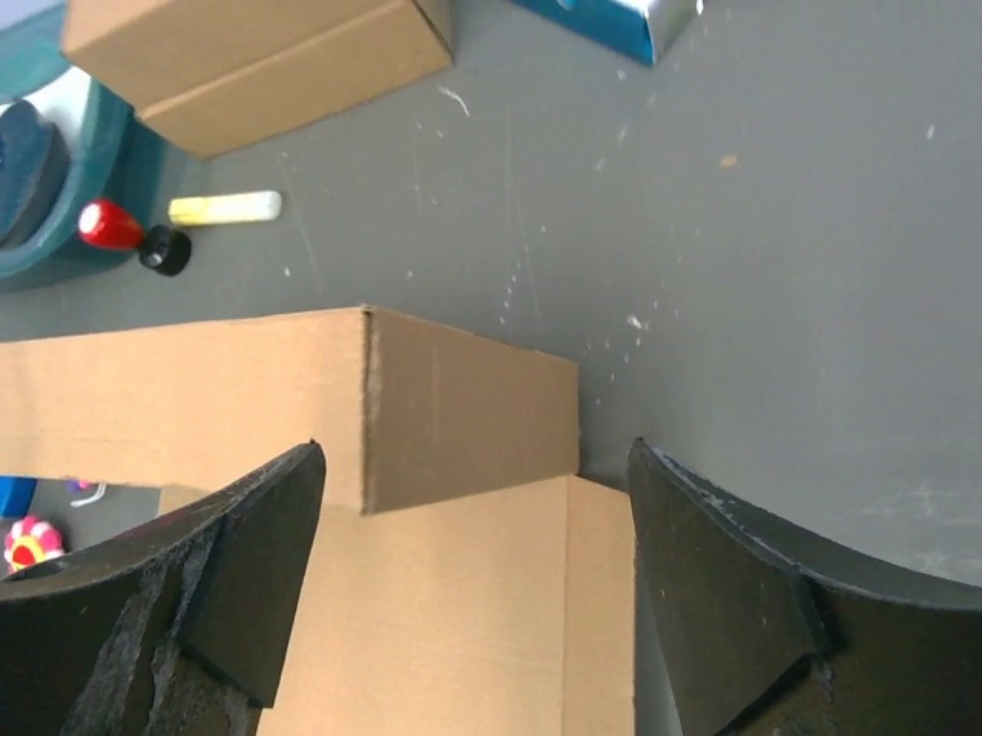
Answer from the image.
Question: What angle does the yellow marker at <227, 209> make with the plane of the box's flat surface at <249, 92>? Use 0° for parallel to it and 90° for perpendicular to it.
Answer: 10 degrees.

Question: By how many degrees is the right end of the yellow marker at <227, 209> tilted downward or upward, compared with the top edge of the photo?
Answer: 4 degrees up.

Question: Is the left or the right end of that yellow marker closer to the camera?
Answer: Right.

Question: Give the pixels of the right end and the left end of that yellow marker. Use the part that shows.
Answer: <282, 205> and <168, 213>

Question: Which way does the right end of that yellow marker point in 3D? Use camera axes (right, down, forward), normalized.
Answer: (0.92, 0.06, -0.38)

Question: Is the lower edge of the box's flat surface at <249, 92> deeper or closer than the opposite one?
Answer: Deeper.

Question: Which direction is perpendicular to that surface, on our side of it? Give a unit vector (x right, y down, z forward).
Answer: (-0.02, 0.92, -0.38)

